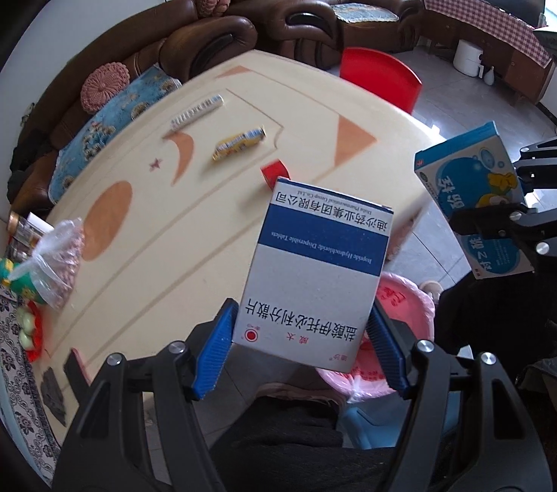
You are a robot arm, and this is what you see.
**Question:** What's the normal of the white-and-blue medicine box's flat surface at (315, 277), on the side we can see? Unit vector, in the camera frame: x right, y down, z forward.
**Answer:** (-0.11, -0.10, -0.99)

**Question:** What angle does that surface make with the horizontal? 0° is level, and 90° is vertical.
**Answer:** 18°

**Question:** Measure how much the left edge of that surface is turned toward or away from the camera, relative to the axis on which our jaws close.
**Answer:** 1° away from the camera

